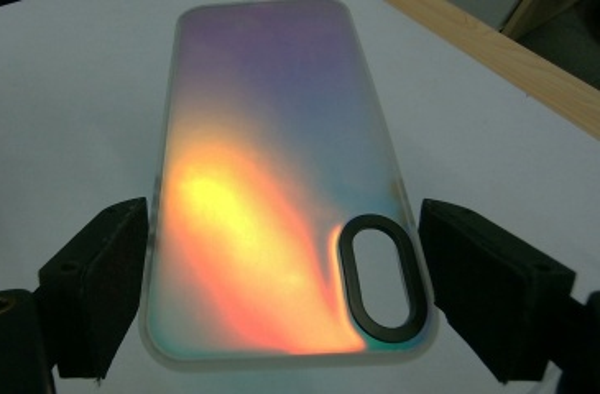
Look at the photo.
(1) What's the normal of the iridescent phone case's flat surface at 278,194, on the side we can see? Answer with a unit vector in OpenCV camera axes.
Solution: (0.07, -0.48, -0.87)
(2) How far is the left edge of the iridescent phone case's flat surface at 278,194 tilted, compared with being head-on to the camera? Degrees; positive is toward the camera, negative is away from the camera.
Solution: 1
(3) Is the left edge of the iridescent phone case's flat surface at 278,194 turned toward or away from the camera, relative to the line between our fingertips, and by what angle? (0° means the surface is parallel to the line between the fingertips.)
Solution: away from the camera by 3°
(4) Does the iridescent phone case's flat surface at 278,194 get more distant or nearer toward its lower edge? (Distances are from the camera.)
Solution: nearer
